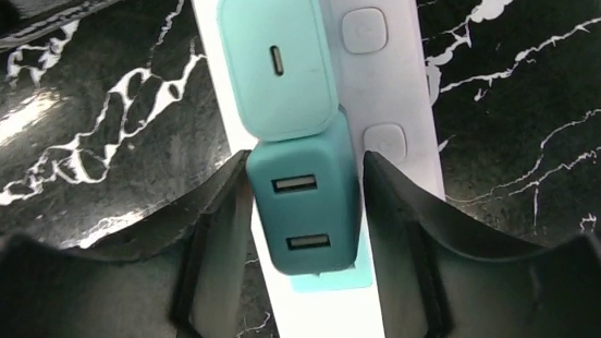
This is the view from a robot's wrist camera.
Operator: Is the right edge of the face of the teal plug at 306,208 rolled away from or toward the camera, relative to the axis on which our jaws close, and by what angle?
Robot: 5 degrees toward.
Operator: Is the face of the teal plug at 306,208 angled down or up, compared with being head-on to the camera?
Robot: Down.
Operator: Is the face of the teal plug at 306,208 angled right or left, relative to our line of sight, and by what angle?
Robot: 6 degrees left.
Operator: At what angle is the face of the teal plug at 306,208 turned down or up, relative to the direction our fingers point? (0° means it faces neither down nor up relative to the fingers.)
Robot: 36 degrees up.
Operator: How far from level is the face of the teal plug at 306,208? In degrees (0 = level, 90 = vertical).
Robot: 4 degrees.
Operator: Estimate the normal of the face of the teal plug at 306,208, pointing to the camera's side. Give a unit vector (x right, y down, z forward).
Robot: (-0.11, 0.38, -0.92)
